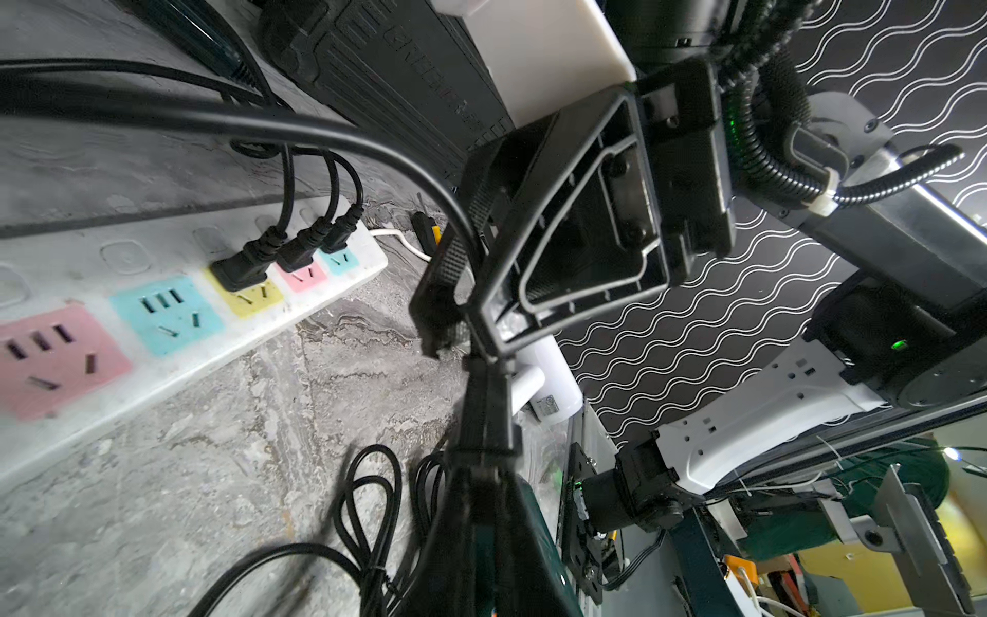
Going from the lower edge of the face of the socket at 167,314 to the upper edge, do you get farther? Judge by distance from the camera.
Yep.
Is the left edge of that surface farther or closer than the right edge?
Closer.
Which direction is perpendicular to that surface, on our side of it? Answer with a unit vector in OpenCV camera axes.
(0.79, -0.48, -0.37)
